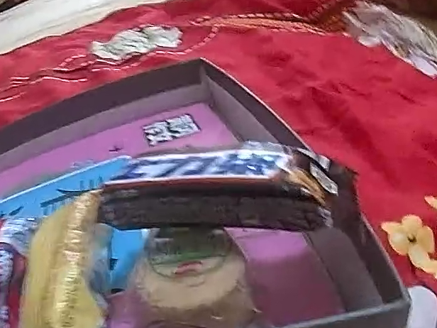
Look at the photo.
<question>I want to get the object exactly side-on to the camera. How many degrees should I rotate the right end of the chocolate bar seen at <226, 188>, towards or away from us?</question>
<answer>turn it 11 degrees away from us</answer>
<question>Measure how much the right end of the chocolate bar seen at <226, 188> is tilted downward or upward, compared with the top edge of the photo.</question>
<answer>2 degrees up</answer>
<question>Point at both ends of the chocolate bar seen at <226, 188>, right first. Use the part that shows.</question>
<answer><355, 191> and <96, 201></answer>
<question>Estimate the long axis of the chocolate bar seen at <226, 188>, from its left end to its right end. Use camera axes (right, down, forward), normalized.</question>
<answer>[0.97, -0.14, -0.18]</answer>
